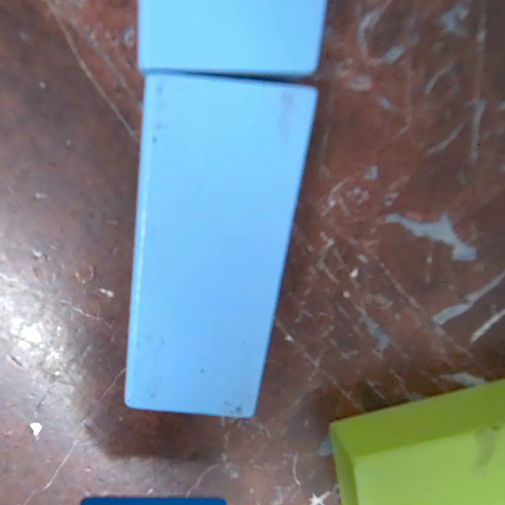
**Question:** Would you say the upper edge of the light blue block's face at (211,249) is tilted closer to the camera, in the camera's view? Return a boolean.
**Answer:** true

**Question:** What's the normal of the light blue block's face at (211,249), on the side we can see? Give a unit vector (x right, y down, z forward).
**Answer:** (0.19, 0.25, -0.95)

